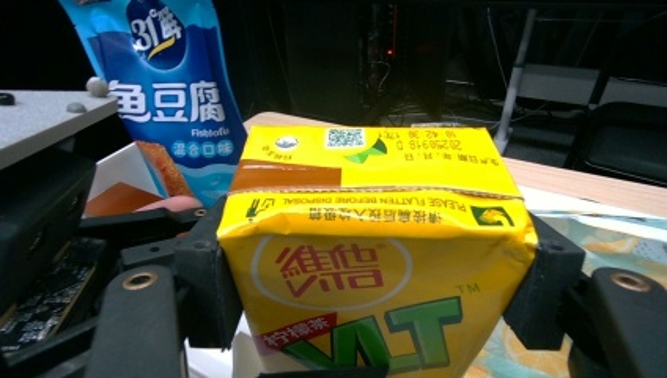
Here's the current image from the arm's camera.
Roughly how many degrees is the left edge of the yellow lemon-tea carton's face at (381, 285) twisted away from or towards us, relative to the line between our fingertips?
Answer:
Away by 2°
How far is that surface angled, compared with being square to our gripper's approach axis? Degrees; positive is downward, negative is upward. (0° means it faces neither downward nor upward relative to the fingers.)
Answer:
16
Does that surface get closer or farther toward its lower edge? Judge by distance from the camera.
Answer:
Farther
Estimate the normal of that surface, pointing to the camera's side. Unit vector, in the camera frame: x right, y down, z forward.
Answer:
[-0.03, 0.55, -0.83]
